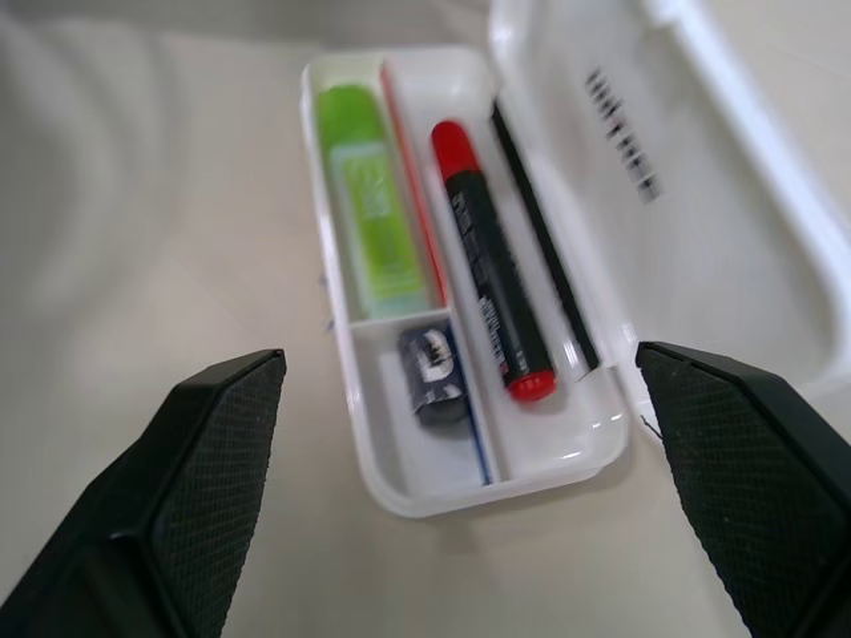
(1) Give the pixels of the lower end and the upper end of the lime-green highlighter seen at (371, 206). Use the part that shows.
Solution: (400, 317) and (338, 86)
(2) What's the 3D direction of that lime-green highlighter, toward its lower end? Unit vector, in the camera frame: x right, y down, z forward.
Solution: [0.26, 0.90, -0.35]
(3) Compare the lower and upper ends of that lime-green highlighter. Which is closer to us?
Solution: lower
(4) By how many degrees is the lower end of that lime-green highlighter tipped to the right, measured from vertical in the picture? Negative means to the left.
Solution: 15
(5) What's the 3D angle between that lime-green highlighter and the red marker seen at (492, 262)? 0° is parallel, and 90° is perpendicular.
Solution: 4°
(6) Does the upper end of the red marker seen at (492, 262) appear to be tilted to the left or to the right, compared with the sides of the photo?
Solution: left
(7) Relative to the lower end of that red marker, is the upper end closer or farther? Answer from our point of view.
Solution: farther
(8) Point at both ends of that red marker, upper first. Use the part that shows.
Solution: (445, 121) and (537, 400)
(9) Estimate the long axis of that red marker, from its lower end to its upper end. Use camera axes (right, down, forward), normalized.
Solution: [-0.23, -0.89, 0.41]
